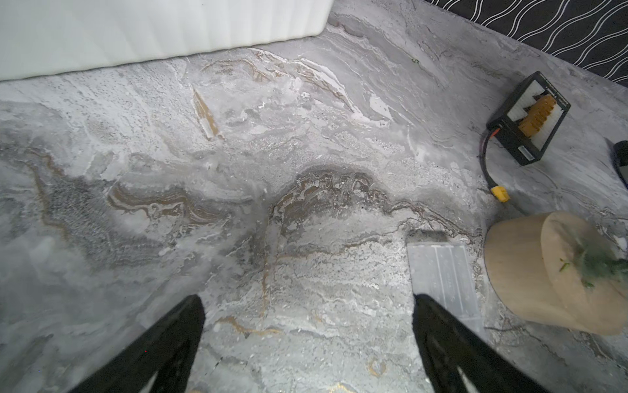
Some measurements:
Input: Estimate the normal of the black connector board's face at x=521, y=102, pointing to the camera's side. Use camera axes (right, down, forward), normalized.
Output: (0.25, -0.28, -0.93)
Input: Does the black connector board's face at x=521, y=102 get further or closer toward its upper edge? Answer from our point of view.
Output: further
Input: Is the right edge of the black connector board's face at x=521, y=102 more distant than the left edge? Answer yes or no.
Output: yes
